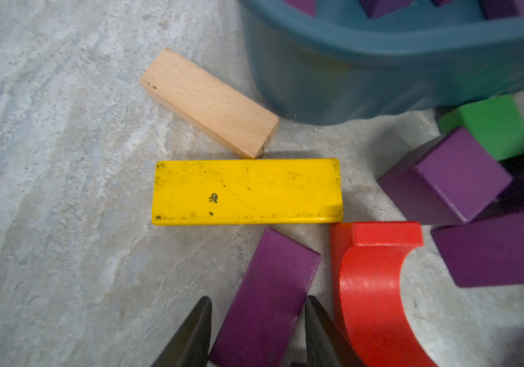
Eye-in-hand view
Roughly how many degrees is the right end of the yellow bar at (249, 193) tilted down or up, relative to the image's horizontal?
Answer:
up by 1°
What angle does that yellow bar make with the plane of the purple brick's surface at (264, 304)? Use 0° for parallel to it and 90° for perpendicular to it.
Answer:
0°
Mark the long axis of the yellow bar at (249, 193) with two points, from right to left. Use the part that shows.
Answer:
(342, 191) and (152, 194)
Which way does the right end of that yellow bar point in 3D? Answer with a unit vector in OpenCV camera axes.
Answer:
(1.00, -0.02, -0.01)
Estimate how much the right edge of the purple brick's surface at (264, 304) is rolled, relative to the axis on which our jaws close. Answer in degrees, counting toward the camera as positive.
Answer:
1
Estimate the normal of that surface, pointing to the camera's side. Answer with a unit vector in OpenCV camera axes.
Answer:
(0.00, -0.19, -0.98)
